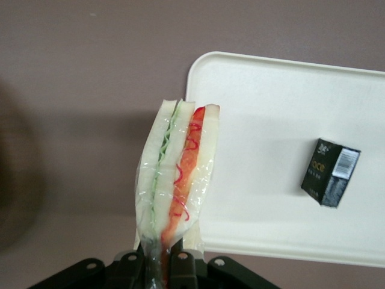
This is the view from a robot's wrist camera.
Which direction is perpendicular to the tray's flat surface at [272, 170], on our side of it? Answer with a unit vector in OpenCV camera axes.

x=-0.01, y=0.19, z=-0.98

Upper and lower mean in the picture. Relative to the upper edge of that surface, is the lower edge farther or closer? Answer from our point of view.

Farther

